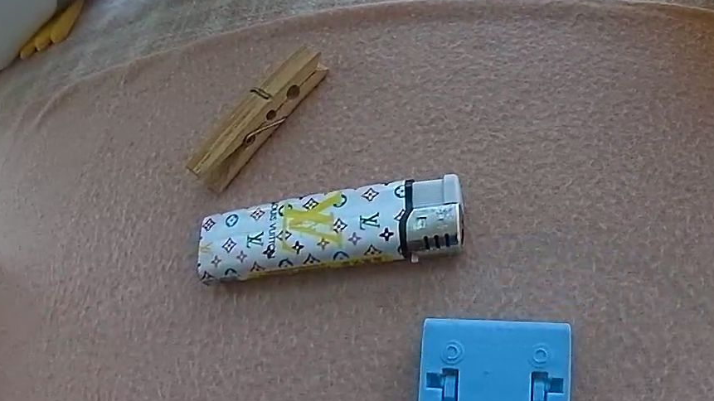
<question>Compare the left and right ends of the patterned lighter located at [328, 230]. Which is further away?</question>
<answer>the left end</answer>
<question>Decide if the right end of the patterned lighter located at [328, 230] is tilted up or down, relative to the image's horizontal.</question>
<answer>up</answer>
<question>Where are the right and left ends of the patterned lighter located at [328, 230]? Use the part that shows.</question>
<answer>[463, 211] and [195, 255]</answer>
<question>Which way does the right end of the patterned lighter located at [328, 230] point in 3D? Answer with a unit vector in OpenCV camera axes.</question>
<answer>x=0.96, y=-0.14, z=-0.24</answer>
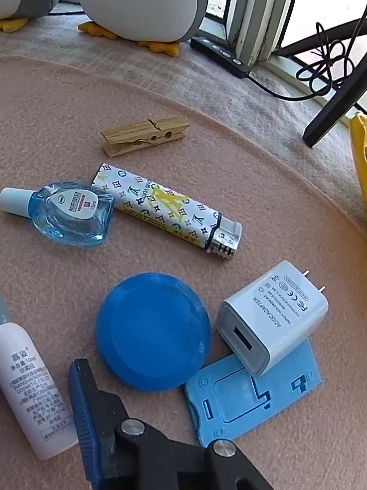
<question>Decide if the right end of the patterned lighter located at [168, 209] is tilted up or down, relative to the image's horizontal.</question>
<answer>down</answer>
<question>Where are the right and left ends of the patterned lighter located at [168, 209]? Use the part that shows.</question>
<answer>[238, 247] and [94, 177]</answer>
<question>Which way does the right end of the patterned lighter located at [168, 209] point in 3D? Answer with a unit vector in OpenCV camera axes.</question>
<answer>x=0.89, y=0.44, z=0.12</answer>
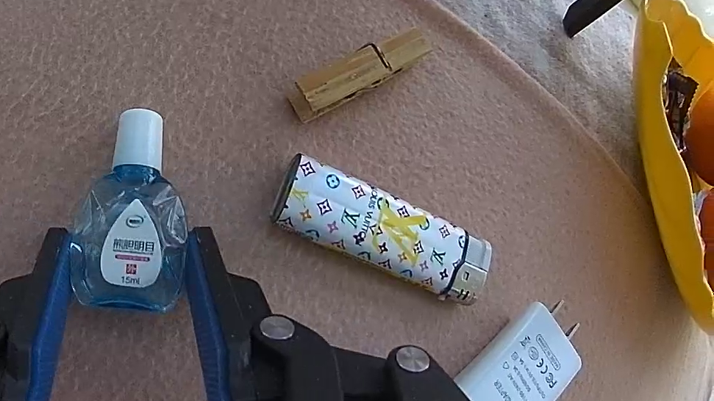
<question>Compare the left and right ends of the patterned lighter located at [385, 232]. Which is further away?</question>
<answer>the right end</answer>
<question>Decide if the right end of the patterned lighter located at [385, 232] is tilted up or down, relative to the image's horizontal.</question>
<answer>down</answer>
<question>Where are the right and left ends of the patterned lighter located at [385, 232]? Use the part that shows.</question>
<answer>[487, 278] and [281, 184]</answer>
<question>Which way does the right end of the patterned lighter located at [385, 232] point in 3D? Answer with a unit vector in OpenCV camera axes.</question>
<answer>x=0.84, y=0.39, z=0.37</answer>
